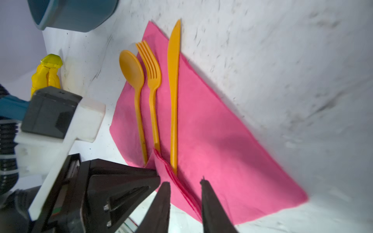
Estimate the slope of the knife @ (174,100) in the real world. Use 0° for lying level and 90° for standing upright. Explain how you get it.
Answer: Ends: upper (173,18); lower (174,175)
Axis, lower to upper (right, down, forward): x=0.02, y=-0.97, z=-0.23
Up: x=-0.57, y=0.19, z=-0.80
Result: 0 deg
